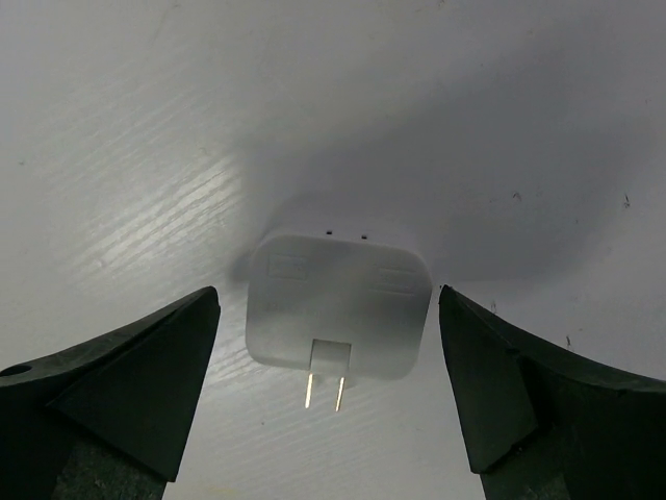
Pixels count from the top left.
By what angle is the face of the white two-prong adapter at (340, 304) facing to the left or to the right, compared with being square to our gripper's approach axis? 0°
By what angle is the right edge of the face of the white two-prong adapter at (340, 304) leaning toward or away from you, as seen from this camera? Toward me by 1°
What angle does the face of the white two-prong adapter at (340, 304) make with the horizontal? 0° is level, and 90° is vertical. 1°
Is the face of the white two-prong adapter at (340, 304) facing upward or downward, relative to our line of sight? Downward
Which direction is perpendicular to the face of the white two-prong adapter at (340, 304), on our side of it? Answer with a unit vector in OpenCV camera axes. x=-0.04, y=0.29, z=-0.96
